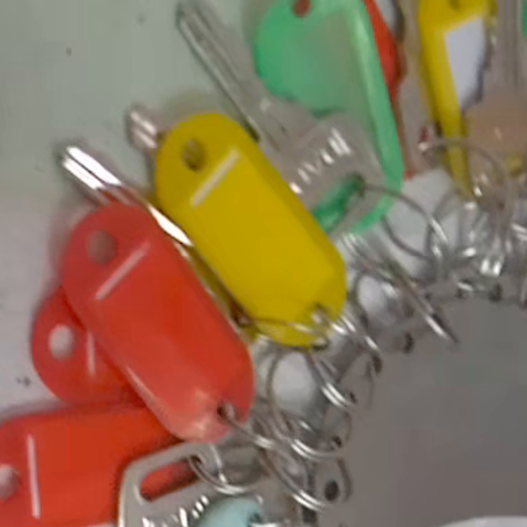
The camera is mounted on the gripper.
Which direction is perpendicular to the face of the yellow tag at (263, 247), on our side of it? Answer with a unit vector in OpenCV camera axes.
[0.55, 0.01, -0.83]

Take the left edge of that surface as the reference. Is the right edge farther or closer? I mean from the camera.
Farther.

